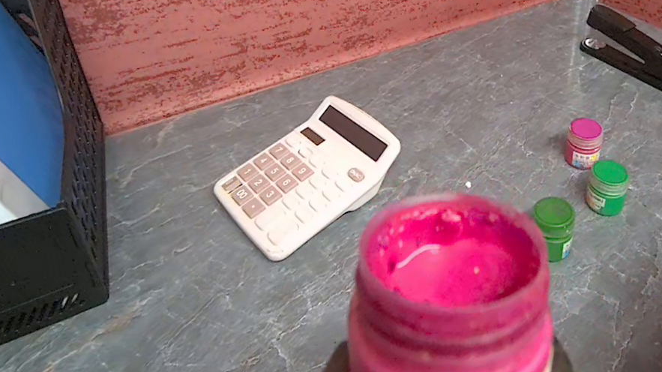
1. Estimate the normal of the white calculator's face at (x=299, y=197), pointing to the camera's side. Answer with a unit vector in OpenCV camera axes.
(-0.26, -0.68, -0.69)
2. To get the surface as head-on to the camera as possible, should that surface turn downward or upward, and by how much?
turn it 44 degrees downward
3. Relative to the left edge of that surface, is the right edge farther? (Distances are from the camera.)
no
